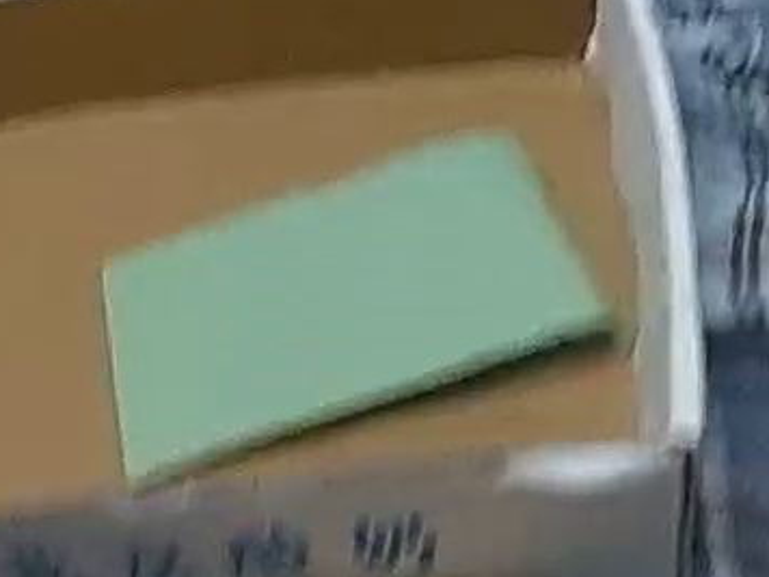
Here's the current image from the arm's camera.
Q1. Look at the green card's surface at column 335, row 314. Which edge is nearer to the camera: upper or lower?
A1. Lower

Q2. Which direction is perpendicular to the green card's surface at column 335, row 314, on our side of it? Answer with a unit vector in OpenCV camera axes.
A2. (-0.21, -0.73, -0.65)

